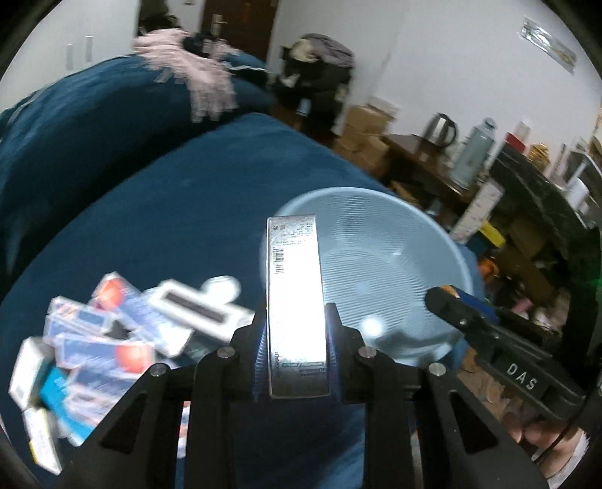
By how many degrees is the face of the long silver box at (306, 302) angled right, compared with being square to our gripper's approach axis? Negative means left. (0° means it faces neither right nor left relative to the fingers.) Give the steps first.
Normal (right, down, forward): x=0.00, y=-0.51, z=-0.86
Fingers: x=-0.01, y=-0.24, z=0.97
Result: -1
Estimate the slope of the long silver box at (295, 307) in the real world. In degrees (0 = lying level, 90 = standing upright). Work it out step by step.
Ends: upper (291, 216); lower (300, 398)
Axis, lower to upper (right, down, forward): x=-0.06, y=-0.85, z=0.52
Up: x=0.11, y=-0.66, z=-0.75
Result: 10°
